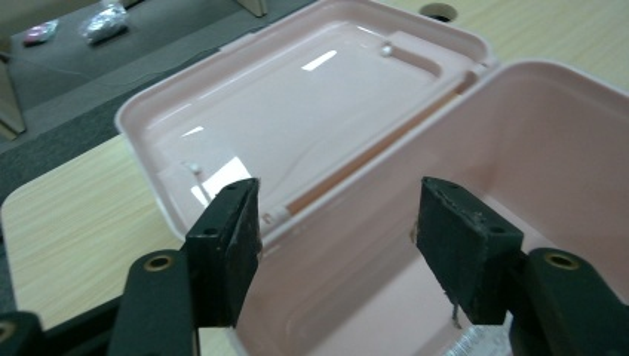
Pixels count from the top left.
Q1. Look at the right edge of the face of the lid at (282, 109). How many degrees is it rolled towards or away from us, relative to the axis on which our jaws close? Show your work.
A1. Normal (right, down, forward): x=-0.14, y=-0.58, z=-0.80
Line between the fingertips: x=1.00, y=0.00, z=0.00
Result: Towards by 8°.

